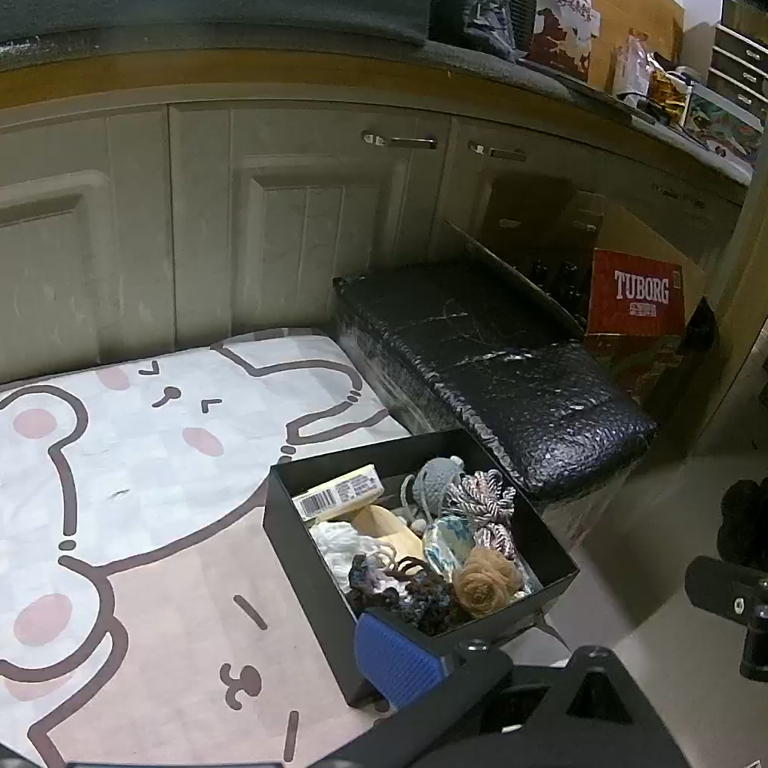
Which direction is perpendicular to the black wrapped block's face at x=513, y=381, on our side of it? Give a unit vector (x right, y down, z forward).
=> [0.17, -0.74, -0.65]
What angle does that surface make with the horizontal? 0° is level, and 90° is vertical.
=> 5 degrees
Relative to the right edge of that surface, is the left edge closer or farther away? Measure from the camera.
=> Closer
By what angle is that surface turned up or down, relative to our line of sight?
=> 52 degrees up
